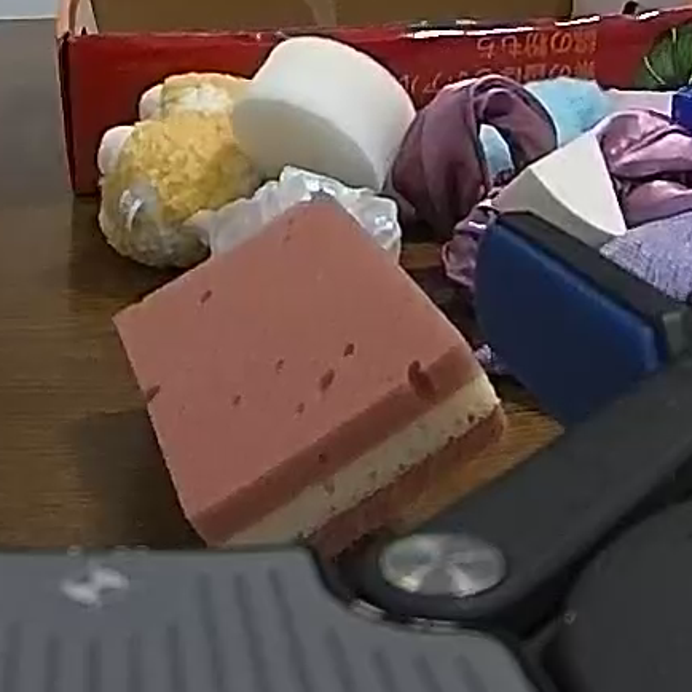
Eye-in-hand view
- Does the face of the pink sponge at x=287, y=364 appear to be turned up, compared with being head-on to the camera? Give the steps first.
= Normal (right, down, forward): [-0.43, -0.70, -0.57]
Result: yes
